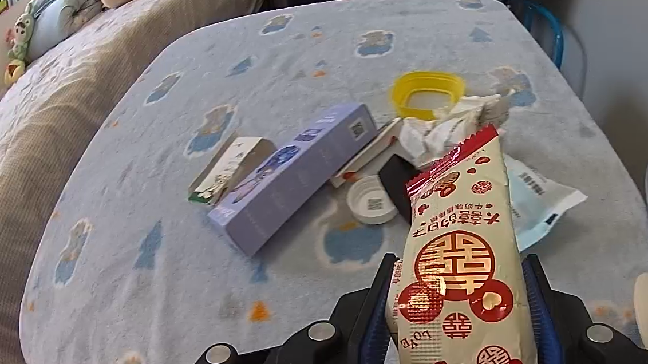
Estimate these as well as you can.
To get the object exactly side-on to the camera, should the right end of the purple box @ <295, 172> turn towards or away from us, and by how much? Turn it towards us by 21 deg
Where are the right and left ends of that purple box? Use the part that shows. <367, 108> and <228, 240>
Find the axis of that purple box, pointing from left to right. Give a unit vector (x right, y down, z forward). [0.66, -0.65, 0.37]
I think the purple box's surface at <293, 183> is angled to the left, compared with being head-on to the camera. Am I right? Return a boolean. False
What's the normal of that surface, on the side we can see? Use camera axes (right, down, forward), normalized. [0.54, 0.09, -0.83]
